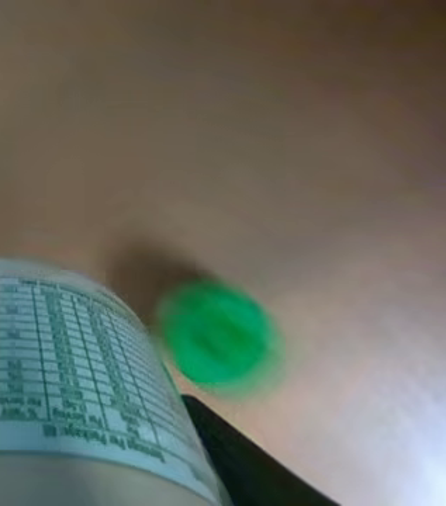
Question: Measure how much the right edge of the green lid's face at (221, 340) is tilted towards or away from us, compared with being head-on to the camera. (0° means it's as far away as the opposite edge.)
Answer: away by 1 degree

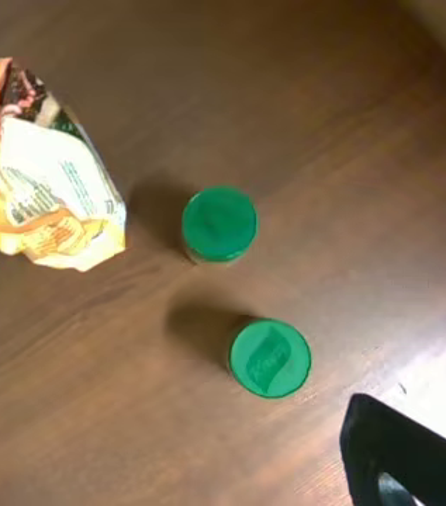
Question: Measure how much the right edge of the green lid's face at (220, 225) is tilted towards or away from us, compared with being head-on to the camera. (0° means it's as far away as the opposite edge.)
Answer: away by 4 degrees

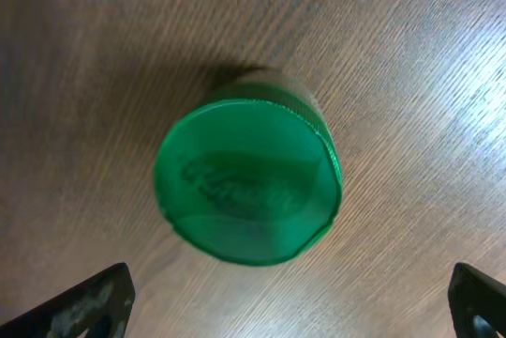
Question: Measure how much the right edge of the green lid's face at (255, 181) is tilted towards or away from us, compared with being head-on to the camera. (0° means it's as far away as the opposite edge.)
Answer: towards by 6 degrees

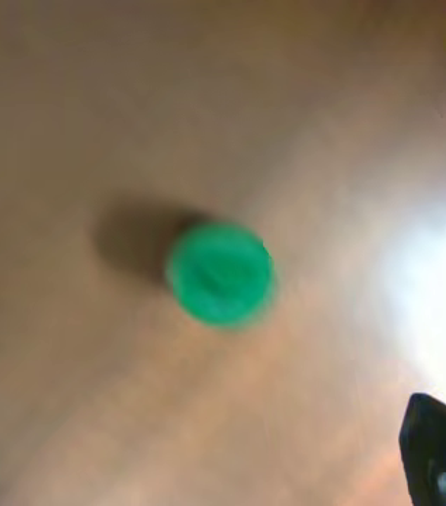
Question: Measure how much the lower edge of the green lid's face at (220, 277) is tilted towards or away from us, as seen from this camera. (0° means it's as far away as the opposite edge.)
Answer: away by 10 degrees

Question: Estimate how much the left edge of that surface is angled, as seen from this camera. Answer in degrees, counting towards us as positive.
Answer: 3

